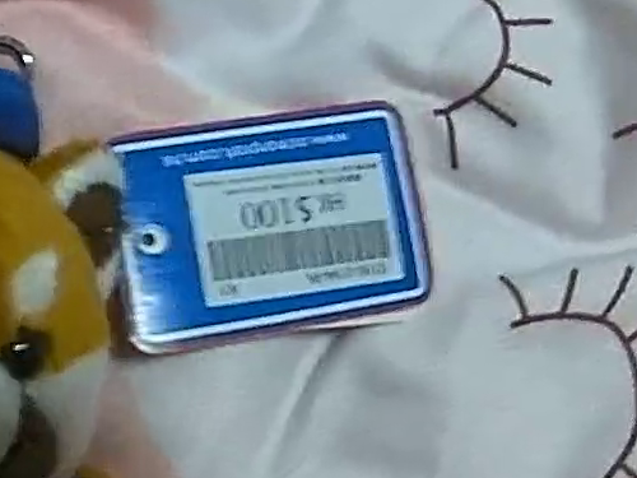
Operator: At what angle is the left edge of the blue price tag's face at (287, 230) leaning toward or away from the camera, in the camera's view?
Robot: 11° toward
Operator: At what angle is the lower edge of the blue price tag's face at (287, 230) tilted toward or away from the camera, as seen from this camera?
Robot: 9° toward
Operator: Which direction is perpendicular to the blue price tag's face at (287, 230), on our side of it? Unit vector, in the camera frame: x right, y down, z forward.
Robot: [0.21, -0.15, -0.97]
